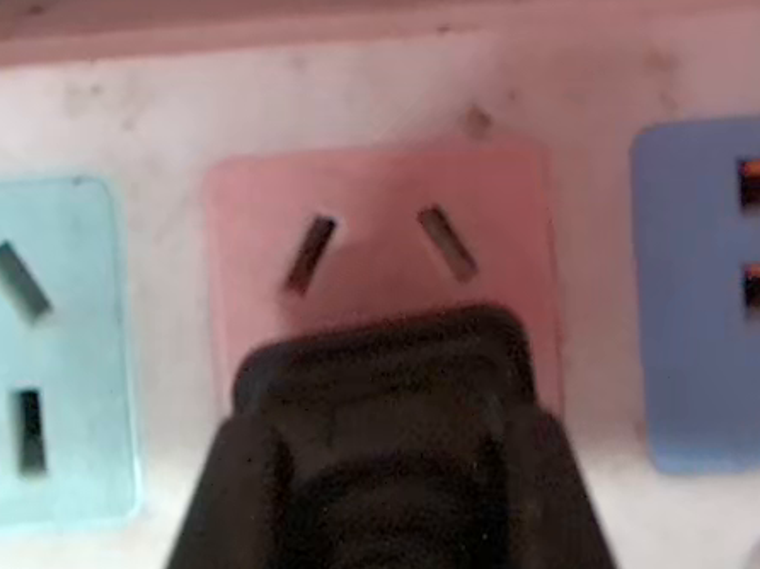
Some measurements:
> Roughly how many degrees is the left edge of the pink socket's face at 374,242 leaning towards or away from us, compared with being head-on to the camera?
0°.
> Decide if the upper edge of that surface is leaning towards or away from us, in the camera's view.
Towards.
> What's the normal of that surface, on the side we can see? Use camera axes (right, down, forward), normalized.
(0.00, 0.39, -0.92)
